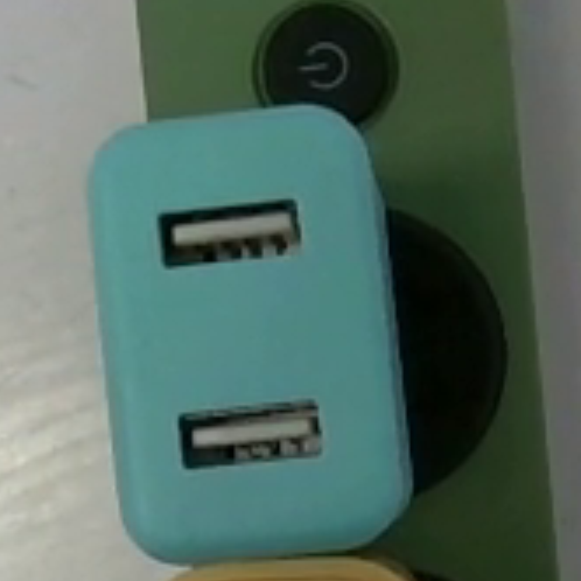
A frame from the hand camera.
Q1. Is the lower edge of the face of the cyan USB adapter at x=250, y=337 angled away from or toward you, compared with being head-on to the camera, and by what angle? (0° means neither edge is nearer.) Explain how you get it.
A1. Normal (right, down, forward): [0.00, -0.07, -1.00]
Result: 2° toward

